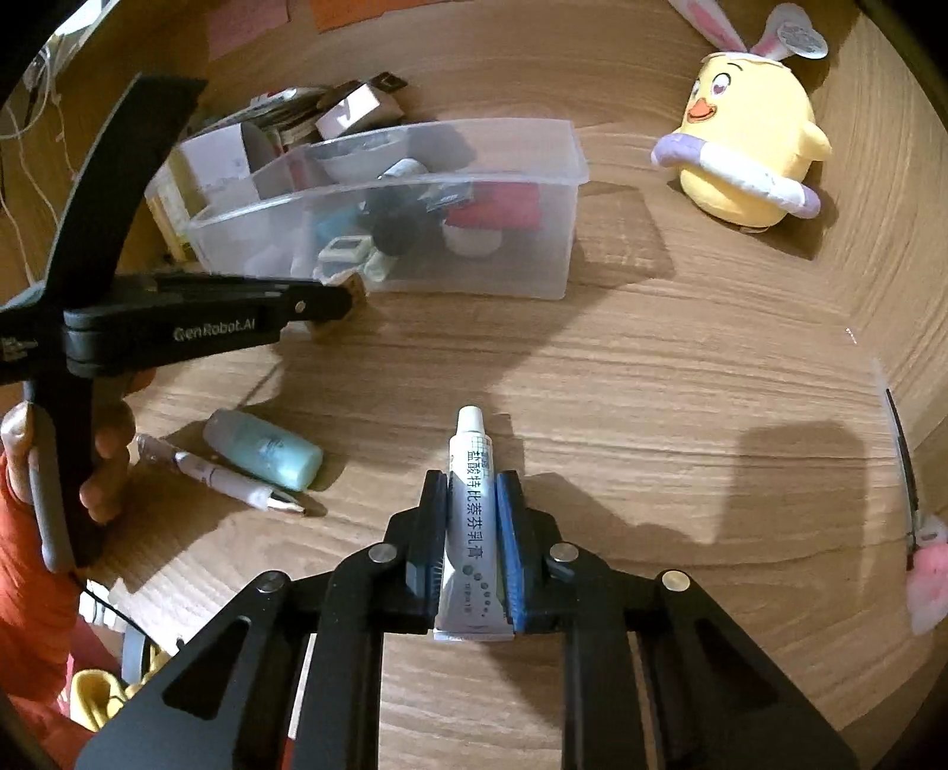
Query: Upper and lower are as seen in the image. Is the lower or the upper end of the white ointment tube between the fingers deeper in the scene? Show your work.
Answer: Ends: upper (x=470, y=405); lower (x=472, y=641)
Axis, lower to upper (right, down, forward): (-0.02, -0.68, 0.74)
Result: upper
